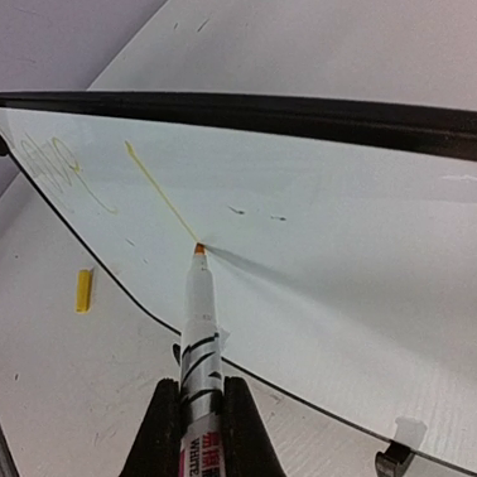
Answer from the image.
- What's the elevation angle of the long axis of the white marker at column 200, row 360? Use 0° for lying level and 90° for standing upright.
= 23°
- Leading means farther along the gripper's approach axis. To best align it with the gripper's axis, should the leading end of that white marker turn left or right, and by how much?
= turn it right by 1°
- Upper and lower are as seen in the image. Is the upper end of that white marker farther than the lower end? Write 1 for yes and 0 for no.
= 1
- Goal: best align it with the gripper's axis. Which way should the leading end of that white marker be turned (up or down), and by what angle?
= turn it up by 4°
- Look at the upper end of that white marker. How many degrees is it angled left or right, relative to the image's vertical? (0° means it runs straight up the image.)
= left by 1°
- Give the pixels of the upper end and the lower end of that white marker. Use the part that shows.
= column 199, row 244 and column 202, row 476
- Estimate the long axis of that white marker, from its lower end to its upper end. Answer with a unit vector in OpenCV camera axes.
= (-0.08, -0.52, 0.85)
